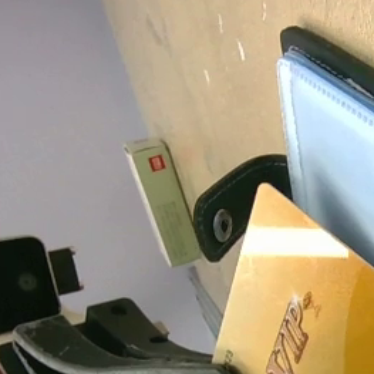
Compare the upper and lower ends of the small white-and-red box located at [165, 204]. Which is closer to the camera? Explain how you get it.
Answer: Ends: upper [144, 140]; lower [185, 265]
Axis, lower to upper (right, down, forward): x=-0.26, y=-0.94, z=-0.23
Result: The upper end
